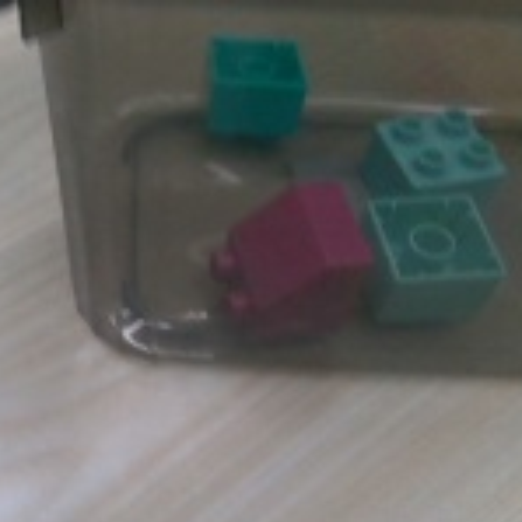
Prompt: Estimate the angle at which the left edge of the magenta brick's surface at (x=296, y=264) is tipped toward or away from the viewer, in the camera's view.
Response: Toward by 2 deg.

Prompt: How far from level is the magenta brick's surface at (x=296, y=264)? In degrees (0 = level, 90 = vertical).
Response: 83 deg.

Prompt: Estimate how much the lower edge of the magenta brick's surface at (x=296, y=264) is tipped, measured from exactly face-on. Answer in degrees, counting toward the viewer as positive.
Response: -53

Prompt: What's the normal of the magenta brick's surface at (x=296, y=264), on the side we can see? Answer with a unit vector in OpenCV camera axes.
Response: x=0.00, y=0.80, z=-0.60

